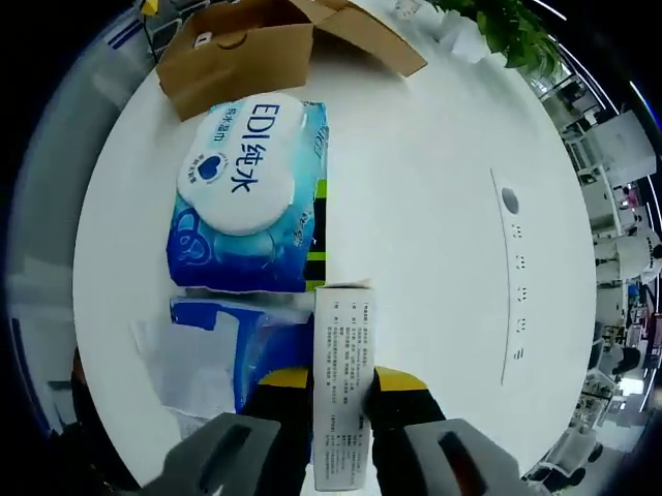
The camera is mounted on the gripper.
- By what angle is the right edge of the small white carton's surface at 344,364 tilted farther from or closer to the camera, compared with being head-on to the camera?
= 4° farther
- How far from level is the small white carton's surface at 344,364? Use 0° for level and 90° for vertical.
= 15°
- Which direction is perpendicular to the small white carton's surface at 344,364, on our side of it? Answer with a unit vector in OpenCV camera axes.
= [0.01, -0.40, -0.92]
